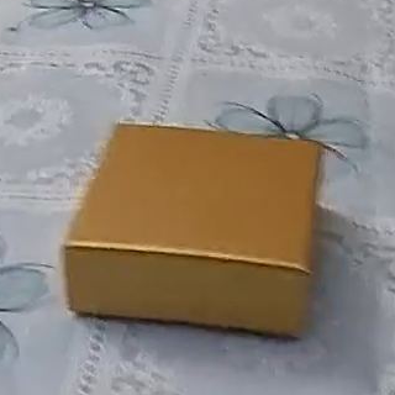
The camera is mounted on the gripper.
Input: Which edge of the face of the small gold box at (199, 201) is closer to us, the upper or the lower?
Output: Lower.
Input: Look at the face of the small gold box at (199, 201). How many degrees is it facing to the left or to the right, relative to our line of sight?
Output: Right by 3°.
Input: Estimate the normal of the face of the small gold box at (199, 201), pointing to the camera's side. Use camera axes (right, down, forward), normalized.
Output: [0.04, -0.79, -0.61]
